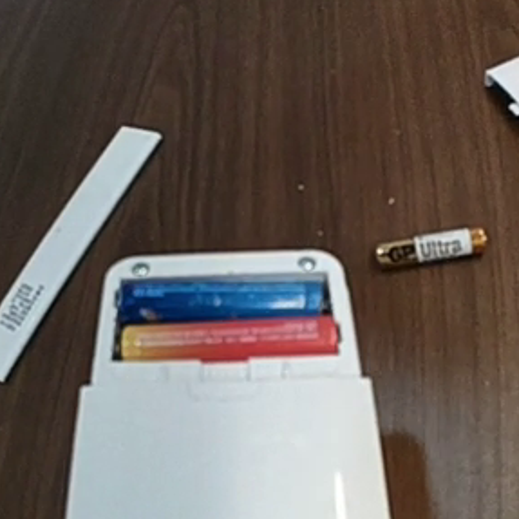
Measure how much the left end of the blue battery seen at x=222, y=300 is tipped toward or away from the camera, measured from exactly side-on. 1° toward
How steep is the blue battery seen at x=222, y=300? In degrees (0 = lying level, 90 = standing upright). 19°
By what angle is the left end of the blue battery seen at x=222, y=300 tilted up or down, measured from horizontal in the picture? 2° down
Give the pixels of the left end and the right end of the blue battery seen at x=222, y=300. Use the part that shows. x=119, y=303 and x=326, y=298
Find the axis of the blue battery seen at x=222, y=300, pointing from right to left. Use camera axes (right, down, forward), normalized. (-1.00, 0.02, -0.07)
